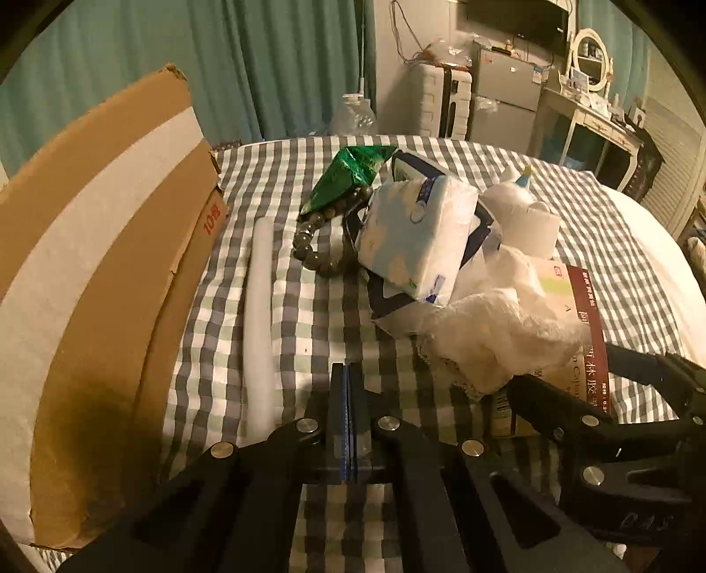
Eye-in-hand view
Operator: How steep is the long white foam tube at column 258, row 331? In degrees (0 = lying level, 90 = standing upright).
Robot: 2°
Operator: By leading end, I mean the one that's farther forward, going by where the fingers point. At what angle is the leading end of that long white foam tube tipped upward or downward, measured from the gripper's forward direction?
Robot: Up by 42°
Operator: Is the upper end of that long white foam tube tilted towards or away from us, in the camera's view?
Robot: Away
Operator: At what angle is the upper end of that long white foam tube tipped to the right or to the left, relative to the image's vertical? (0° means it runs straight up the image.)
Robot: 0°
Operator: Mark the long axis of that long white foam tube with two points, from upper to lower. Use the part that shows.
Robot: column 263, row 217 and column 263, row 444
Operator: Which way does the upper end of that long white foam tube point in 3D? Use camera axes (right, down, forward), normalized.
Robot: (-0.17, -0.80, 0.58)
